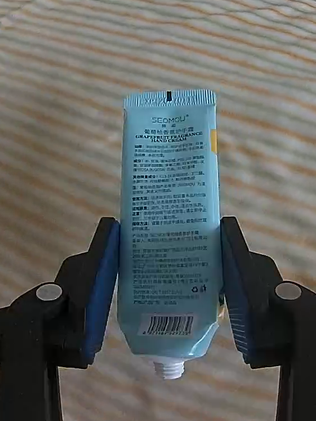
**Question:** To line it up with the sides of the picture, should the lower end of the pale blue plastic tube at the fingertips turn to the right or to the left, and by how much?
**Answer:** turn it 1 deg right

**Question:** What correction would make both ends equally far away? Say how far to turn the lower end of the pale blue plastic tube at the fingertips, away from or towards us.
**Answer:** turn it 13 deg away from us

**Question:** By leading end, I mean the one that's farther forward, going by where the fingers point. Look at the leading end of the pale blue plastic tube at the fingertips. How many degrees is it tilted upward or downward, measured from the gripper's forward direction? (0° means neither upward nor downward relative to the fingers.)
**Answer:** 48 deg up

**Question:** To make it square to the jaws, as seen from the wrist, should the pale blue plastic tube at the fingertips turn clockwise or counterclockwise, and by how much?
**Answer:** turn it 1 deg CCW

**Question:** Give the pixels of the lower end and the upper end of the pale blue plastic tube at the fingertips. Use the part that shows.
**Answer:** x=167, y=378 and x=171, y=89

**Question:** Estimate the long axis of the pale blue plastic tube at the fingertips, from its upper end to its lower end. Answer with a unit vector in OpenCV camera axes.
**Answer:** (-0.03, 0.97, -0.26)

